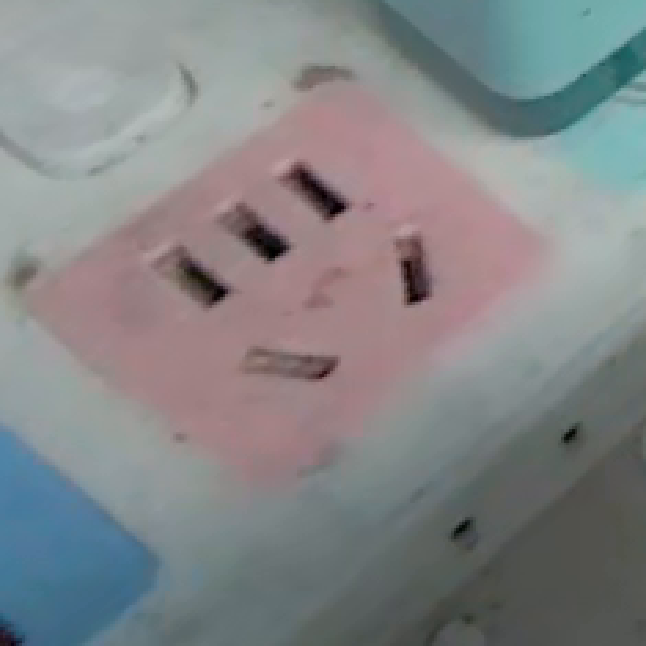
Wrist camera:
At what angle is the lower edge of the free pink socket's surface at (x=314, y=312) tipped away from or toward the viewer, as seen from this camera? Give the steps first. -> Normal (right, down, forward): [-0.18, -0.38, -0.91]
Result: 23 degrees toward the viewer
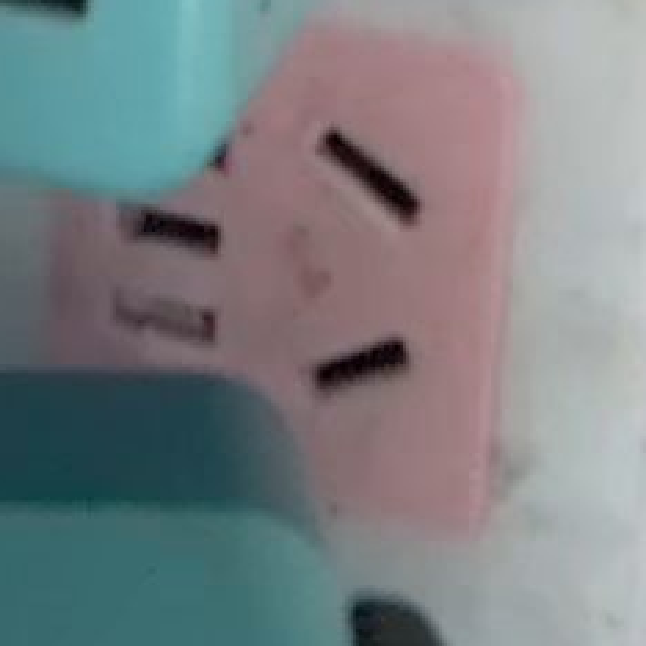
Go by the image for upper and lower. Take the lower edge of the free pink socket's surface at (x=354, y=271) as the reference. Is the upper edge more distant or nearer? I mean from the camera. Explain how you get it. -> Normal (right, down, forward): [-0.23, 0.43, -0.87]
Result: Nearer
